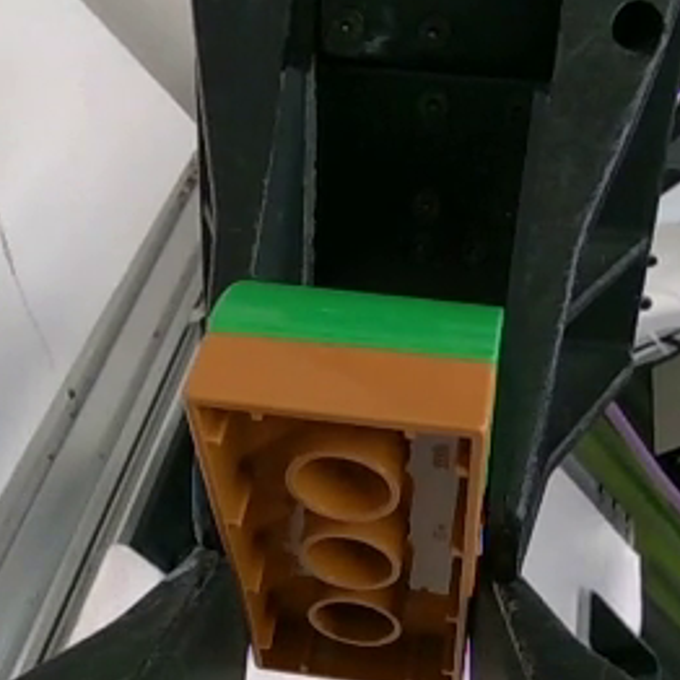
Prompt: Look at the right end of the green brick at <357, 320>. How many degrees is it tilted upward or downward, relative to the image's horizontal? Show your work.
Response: Ends: right <499, 337>; left <212, 303>
Result: downward by 7 degrees

